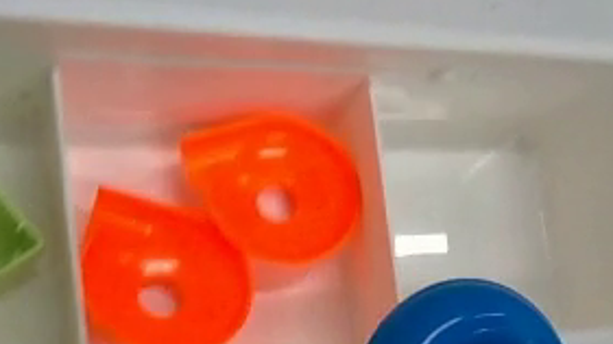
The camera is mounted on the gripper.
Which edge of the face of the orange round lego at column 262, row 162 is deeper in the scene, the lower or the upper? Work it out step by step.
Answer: Normal (right, down, forward): x=0.28, y=-0.31, z=-0.91
Result: The upper edge.
